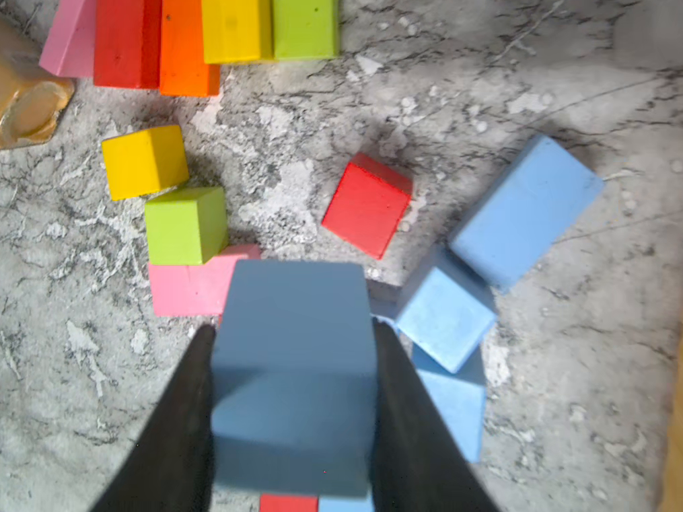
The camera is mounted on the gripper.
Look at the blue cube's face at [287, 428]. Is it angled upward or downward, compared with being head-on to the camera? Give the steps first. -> Normal (right, down, forward): (0.03, 0.41, -0.91)
Result: downward
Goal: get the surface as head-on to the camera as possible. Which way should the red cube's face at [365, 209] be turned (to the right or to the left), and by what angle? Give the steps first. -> Normal (right, down, forward): (-0.16, 0.33, -0.93)
Result: turn it to the right by 7 degrees
